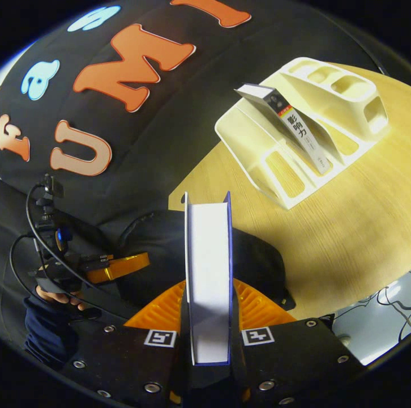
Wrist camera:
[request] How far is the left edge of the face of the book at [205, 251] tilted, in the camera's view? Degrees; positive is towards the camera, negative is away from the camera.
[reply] -5
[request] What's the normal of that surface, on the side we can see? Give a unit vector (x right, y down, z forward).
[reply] [-0.08, -0.27, -0.96]
